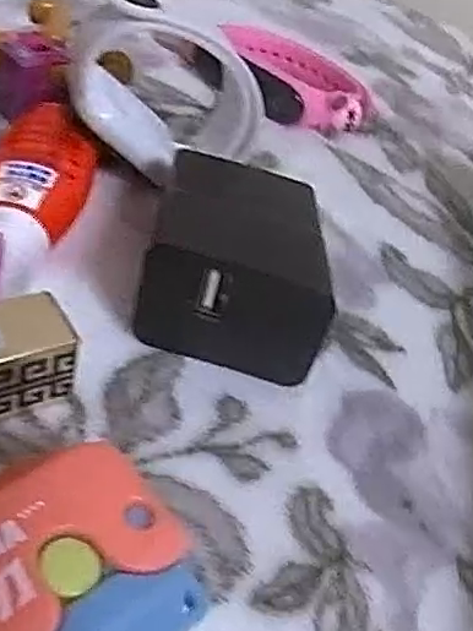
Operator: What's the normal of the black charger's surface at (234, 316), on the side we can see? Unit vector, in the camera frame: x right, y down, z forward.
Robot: x=-0.04, y=0.56, z=-0.82
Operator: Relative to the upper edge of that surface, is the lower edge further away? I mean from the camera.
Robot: yes
